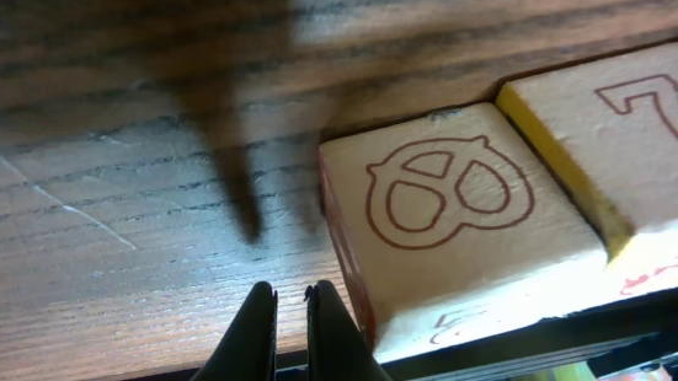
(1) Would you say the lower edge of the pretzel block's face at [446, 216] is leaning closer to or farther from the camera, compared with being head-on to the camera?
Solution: Closer to the camera
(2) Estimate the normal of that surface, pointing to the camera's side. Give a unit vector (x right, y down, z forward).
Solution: x=-0.04, y=-0.46, z=-0.89
